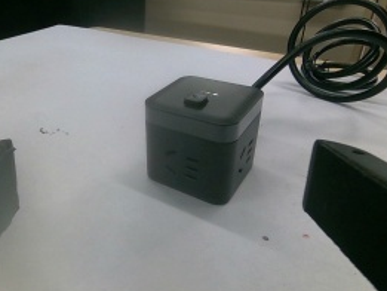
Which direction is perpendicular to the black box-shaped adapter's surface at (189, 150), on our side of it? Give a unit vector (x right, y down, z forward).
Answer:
(-0.43, 0.46, -0.78)
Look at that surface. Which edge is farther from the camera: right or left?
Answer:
left
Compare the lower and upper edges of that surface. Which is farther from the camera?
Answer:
lower
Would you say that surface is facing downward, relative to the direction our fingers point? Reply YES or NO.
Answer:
YES
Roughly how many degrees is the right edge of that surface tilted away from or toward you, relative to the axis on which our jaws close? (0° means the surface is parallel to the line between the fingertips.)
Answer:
toward by 35 deg
